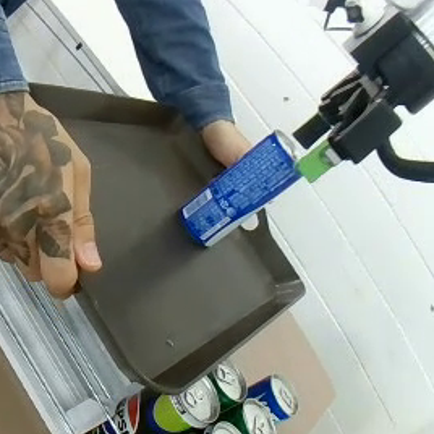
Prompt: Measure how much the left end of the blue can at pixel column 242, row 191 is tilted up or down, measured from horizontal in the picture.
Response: 37° down

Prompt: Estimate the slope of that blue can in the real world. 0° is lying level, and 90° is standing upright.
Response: 86°

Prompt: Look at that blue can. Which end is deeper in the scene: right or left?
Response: the left end

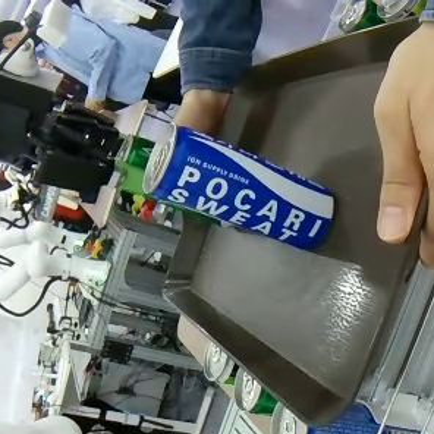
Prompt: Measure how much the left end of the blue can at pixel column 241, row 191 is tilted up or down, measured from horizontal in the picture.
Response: 21° up

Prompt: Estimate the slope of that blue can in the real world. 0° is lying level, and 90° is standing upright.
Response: 89°

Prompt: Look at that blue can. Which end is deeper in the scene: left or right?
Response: the right end

